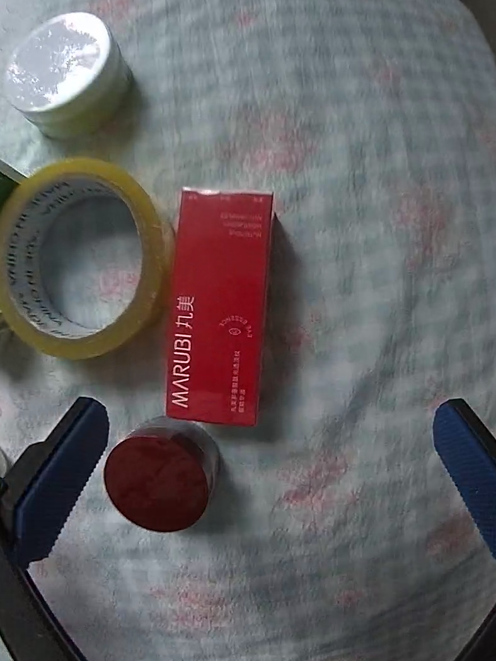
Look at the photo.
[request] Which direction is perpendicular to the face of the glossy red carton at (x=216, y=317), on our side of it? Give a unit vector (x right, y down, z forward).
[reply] x=0.00, y=0.08, z=-1.00
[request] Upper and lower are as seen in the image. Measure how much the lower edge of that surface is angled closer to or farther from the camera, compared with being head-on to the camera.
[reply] 3° farther
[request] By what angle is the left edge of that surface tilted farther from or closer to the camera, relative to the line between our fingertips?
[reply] 3° closer
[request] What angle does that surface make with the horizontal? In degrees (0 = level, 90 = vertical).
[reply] 2°
